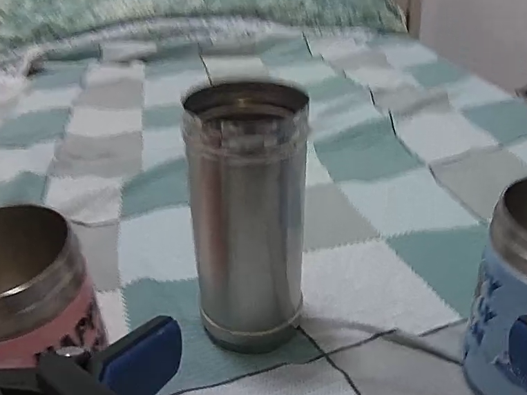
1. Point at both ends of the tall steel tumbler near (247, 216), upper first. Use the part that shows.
(245, 80) and (255, 351)
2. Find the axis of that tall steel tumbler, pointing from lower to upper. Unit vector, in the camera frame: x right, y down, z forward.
x=-0.01, y=-0.87, z=-0.49
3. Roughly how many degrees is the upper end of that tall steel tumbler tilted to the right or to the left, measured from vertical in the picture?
left by 2 degrees
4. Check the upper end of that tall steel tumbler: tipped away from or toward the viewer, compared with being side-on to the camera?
toward
